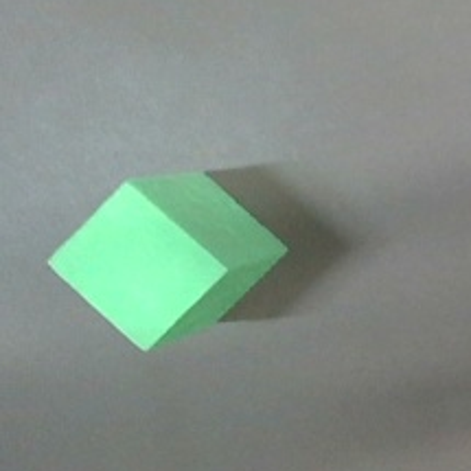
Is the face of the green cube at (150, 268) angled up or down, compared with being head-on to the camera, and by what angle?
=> Down by 12 degrees
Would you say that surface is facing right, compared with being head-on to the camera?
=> No
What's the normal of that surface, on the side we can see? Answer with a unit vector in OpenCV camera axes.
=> x=-0.47, y=0.14, z=-0.87
